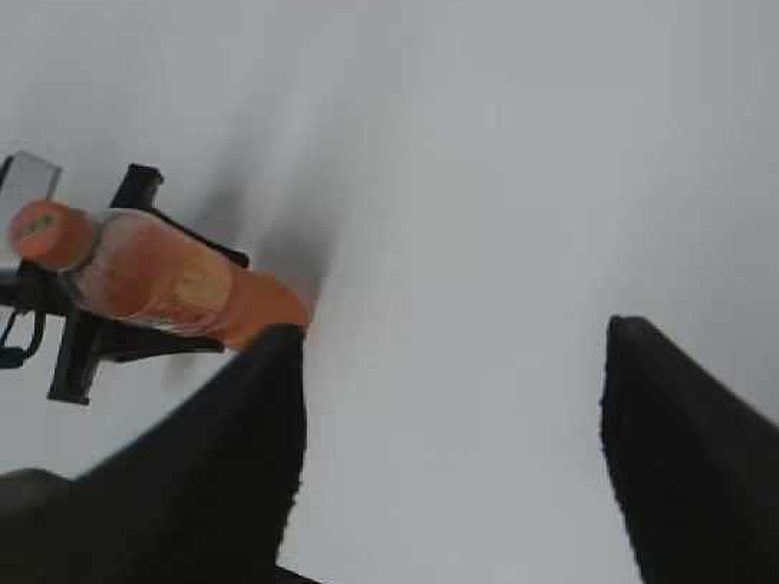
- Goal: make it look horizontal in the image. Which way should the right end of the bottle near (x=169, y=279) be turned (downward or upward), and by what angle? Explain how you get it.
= Ends: right (x=306, y=329); left (x=12, y=222)
Result: Turn it 20 degrees up
